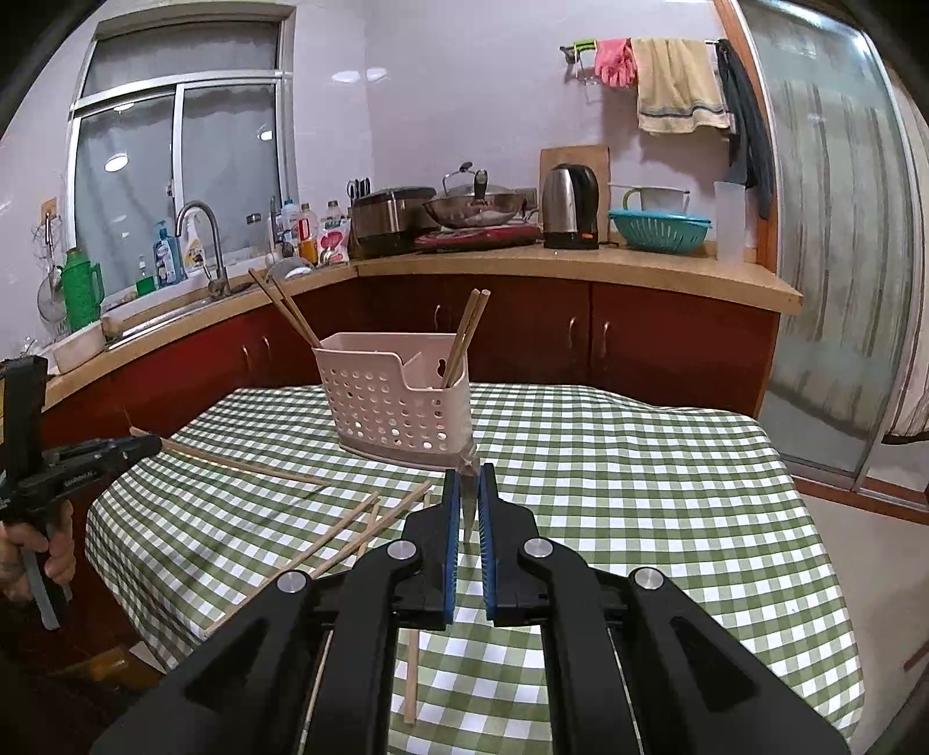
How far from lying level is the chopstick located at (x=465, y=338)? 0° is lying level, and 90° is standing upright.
54°
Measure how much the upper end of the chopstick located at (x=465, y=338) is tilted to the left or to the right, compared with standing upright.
right by 23°
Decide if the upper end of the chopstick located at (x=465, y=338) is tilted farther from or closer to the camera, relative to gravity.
closer
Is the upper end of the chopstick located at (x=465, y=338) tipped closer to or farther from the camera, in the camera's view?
closer
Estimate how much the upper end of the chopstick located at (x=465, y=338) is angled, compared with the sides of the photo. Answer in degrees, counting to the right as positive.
24
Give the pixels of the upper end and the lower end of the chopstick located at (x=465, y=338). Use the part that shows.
(x=487, y=289) and (x=444, y=388)
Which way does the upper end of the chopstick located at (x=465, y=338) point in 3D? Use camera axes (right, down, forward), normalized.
x=0.28, y=-0.56, z=-0.78
